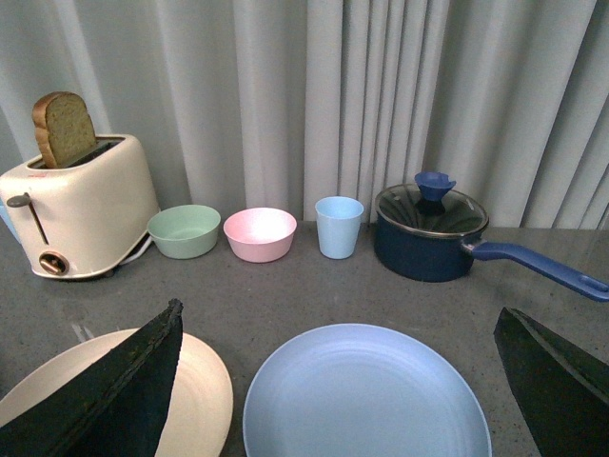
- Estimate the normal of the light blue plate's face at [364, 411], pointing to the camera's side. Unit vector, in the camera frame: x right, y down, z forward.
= x=0.01, y=-0.86, z=-0.50
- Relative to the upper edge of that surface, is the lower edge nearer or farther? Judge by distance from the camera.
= nearer
